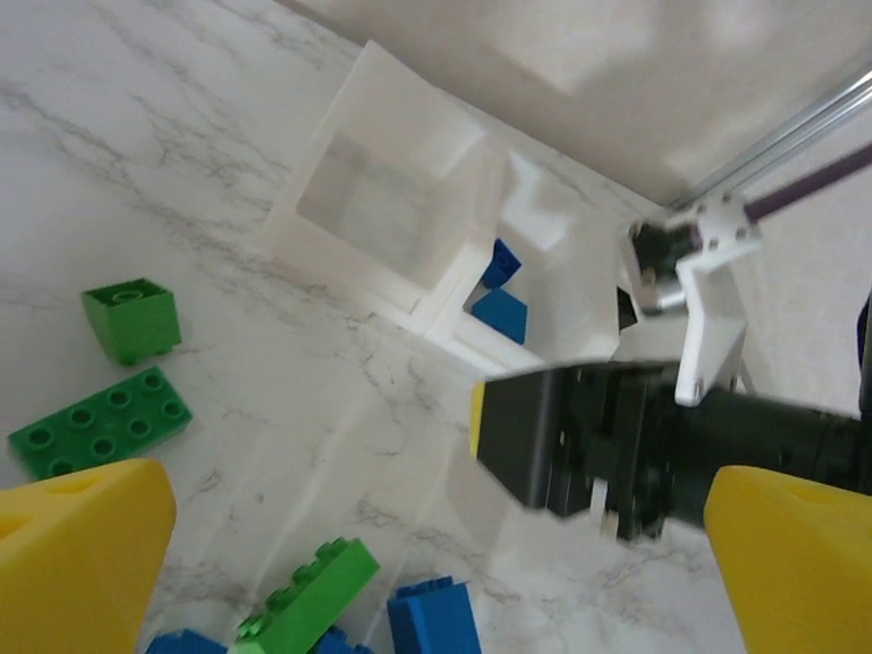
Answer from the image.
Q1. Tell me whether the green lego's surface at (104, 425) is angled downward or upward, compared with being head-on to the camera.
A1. upward

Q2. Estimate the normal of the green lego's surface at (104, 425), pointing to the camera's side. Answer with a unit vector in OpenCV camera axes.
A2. x=0.59, y=-0.44, z=-0.68

